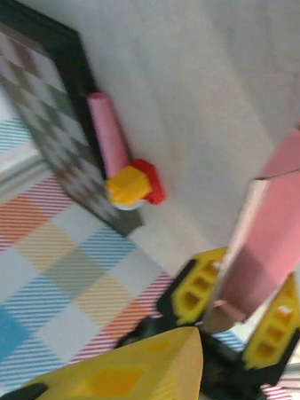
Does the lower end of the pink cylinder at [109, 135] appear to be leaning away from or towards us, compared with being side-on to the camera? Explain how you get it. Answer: Ends: lower [119, 175]; upper [98, 92]
Axis, upper to lower (right, down, forward): x=0.15, y=0.78, z=0.61
Result: Away from us
